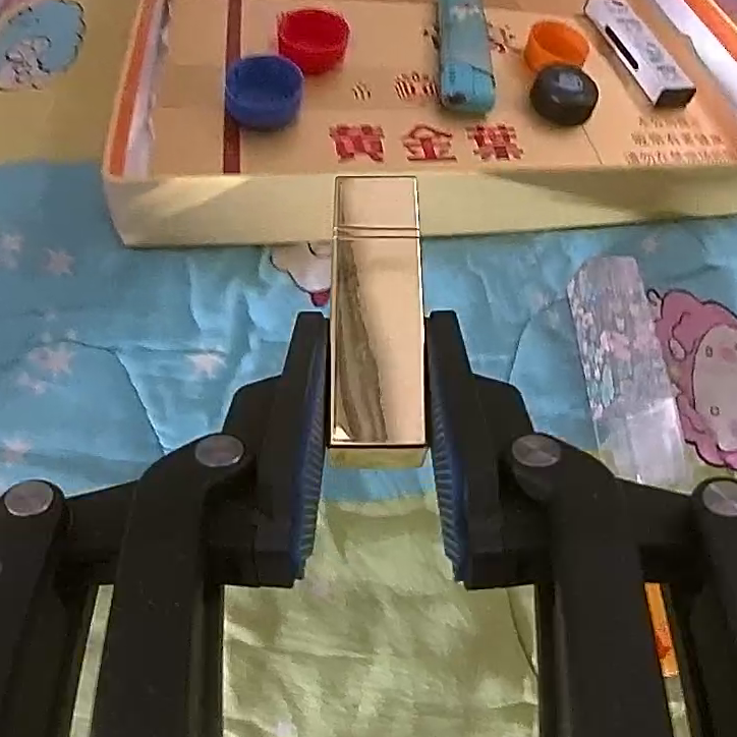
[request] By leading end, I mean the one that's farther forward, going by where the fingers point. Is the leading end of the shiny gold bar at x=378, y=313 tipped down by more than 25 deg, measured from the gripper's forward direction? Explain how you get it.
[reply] Ends: upper x=379, y=176; lower x=377, y=449
Axis, lower to upper (right, down, forward): (0.01, -0.96, 0.29)
Fingers: (0.00, -0.55, 0.83)
Result: No.
